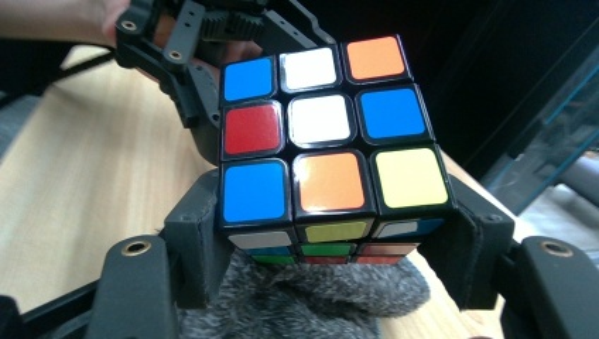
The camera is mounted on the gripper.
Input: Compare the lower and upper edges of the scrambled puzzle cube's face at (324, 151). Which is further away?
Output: Upper.
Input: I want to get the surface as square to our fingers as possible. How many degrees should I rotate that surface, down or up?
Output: Turn it 43 deg down.
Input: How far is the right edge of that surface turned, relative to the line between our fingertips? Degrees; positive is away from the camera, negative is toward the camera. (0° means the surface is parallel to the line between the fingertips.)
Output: -7
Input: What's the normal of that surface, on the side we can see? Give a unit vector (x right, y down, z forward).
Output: x=-0.11, y=-0.42, z=-0.90
